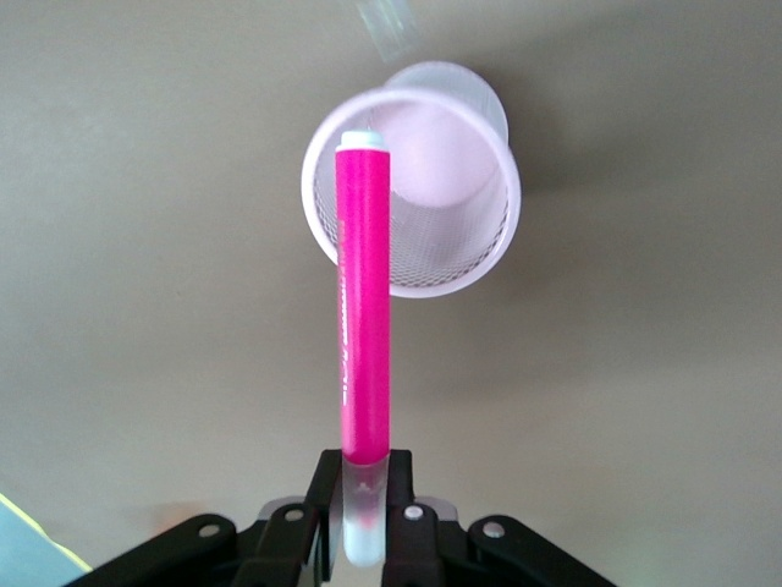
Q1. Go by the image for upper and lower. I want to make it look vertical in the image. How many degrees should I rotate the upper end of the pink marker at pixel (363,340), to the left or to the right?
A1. turn it to the right by 1 degree

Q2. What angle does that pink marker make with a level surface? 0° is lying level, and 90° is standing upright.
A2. 22 degrees

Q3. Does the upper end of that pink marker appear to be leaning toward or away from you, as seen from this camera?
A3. toward me

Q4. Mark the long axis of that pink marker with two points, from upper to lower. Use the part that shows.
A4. (360,131) and (367,565)

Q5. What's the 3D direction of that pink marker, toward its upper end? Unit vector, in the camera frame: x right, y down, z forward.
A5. x=0.00, y=-0.98, z=-0.21

